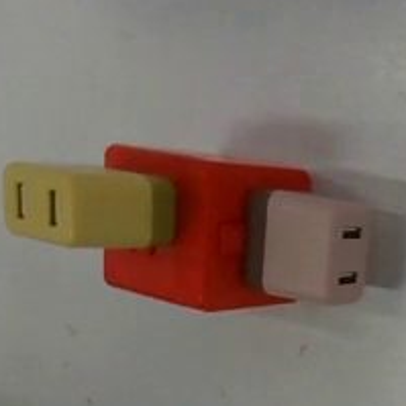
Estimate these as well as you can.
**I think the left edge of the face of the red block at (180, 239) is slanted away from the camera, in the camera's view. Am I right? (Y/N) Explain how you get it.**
Normal (right, down, forward): x=-0.68, y=0.02, z=-0.73
Result: Y

